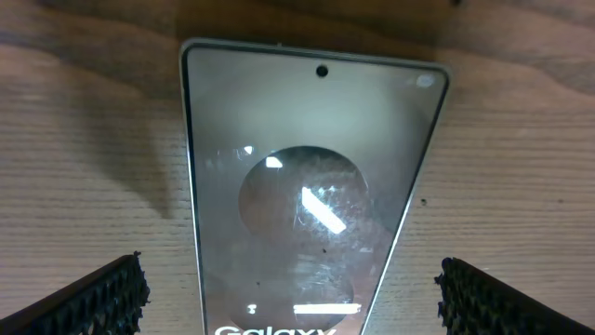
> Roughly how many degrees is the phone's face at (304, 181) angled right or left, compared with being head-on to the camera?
right by 7°
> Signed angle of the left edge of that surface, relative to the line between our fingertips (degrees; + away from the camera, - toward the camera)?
-5
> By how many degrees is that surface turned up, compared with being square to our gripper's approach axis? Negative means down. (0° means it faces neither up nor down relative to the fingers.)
-4
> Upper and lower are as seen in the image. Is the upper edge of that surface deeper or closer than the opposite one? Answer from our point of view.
closer
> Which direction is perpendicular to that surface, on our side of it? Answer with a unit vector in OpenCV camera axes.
x=0.09, y=0.51, z=-0.86
